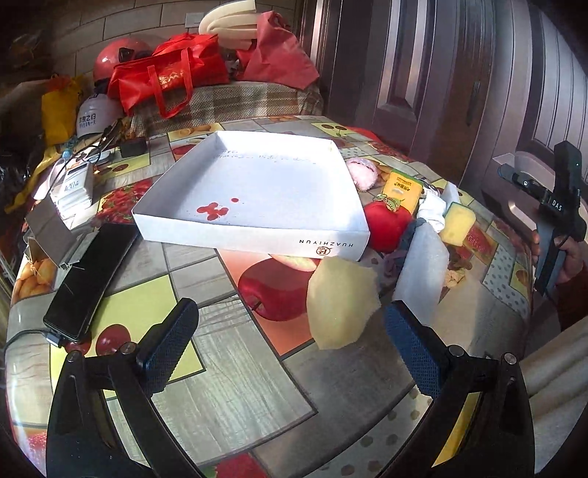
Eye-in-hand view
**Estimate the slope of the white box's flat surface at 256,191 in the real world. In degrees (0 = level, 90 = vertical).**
1 degree

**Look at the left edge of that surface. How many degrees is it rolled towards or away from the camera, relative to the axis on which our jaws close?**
5 degrees towards the camera

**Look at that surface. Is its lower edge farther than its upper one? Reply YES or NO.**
NO

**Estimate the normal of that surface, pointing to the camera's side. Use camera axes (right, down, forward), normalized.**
x=0.12, y=-0.74, z=-0.66

